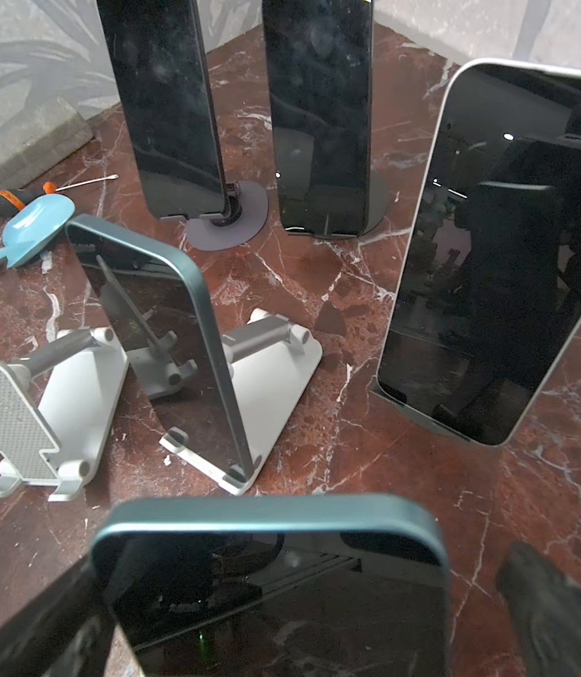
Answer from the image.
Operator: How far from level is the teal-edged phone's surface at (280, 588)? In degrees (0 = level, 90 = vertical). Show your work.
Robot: Normal (right, down, forward): (-0.14, 0.38, -0.91)
Up: (-0.24, -0.49, -0.84)
Result: 53 degrees.
